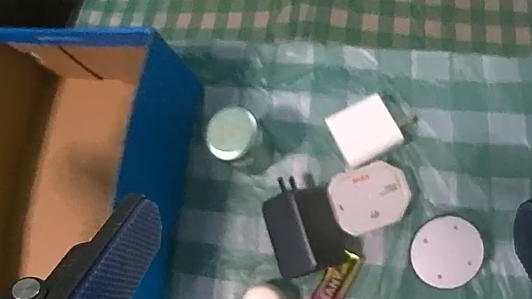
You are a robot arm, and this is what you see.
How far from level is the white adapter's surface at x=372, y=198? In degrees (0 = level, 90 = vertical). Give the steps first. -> Normal (right, down, forward): [-0.24, -0.26, -0.93]
Up: [-0.25, -0.25, -0.94]
Result: 1°
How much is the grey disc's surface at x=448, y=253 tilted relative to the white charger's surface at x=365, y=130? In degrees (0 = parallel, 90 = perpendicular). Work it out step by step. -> Normal (right, down, forward): [-0.23, -0.27, -0.94]
Other normal: [-0.24, -0.25, -0.94]
Result: 1°
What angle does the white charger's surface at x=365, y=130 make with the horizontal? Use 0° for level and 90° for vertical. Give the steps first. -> Normal (right, down, forward): [-0.24, -0.25, -0.94]
Up: [-0.25, -0.25, -0.94]
Result: 0°
